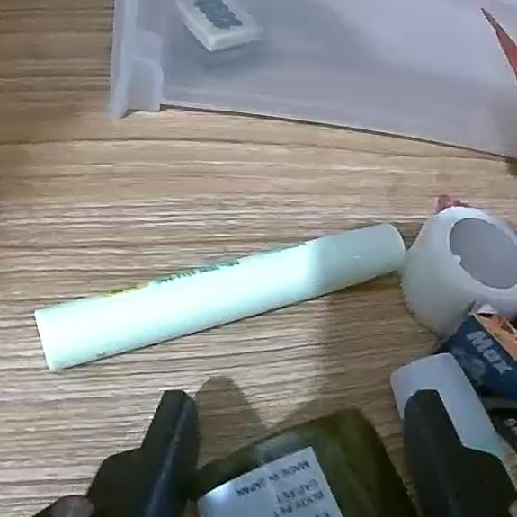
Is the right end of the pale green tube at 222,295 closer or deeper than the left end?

Deeper.

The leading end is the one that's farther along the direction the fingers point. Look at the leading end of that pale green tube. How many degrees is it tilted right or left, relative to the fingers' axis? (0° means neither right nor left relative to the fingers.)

60° right.

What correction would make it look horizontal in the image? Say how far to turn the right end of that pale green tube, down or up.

Turn it 16° down.

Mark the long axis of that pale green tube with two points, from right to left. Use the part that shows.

404,241 and 41,347

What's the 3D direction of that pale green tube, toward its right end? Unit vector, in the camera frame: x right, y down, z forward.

[0.89, -0.24, 0.40]

